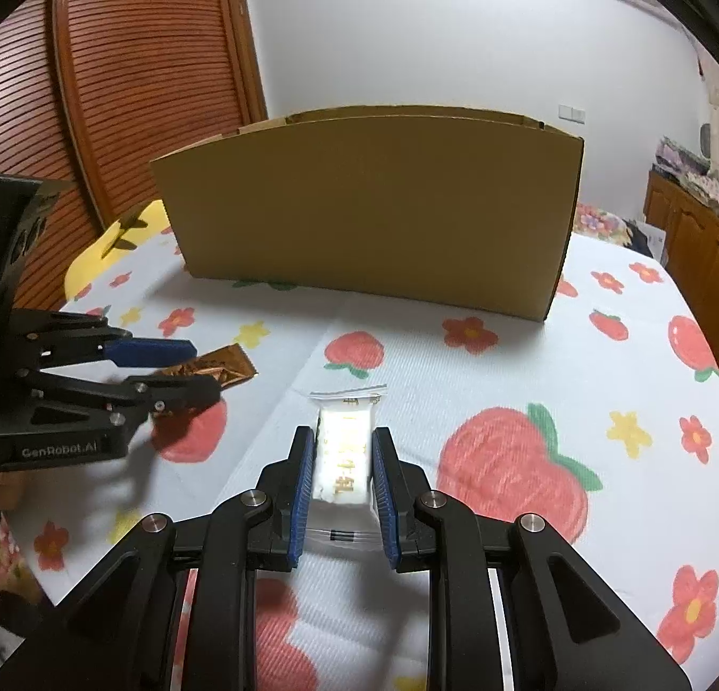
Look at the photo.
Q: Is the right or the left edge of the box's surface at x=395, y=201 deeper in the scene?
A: The left edge.
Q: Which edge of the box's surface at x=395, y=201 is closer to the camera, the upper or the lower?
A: The upper edge.
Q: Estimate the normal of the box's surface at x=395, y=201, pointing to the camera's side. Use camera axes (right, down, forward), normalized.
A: [-0.32, 0.70, -0.64]
